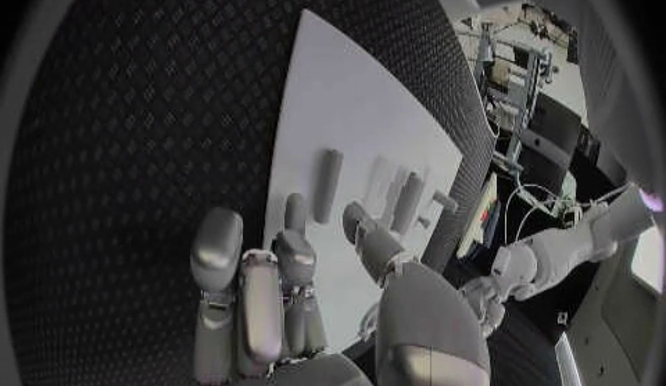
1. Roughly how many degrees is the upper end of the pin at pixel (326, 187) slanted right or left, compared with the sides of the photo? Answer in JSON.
{"direction": "right", "degrees": 12}
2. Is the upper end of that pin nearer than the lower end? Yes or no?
yes
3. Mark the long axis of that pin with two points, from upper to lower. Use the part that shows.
(334, 150) and (319, 223)
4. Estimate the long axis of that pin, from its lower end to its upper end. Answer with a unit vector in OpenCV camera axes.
[0.26, -0.95, -0.20]
